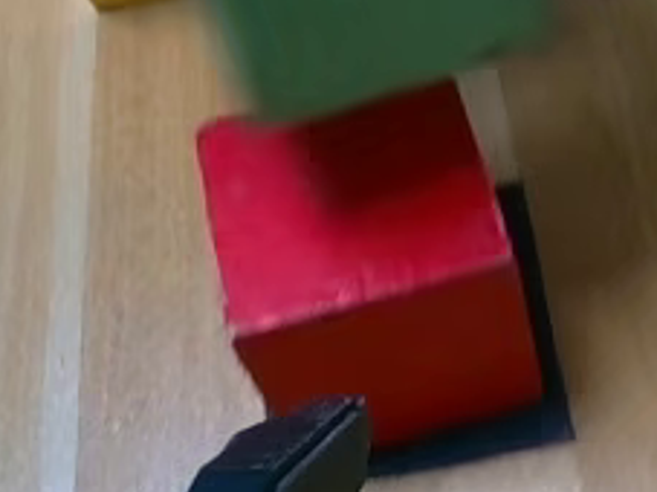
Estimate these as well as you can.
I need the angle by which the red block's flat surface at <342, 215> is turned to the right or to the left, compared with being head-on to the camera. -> to the left by 15°
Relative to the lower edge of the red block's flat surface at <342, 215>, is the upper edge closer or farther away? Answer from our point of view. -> farther away
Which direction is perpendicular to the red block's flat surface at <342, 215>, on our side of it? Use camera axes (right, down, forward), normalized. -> [-0.23, -0.57, -0.79]
